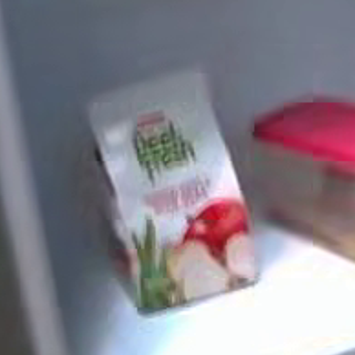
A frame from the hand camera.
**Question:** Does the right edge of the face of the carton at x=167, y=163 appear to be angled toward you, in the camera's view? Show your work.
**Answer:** Normal (right, down, forward): [0.31, -0.05, -0.95]
Result: no

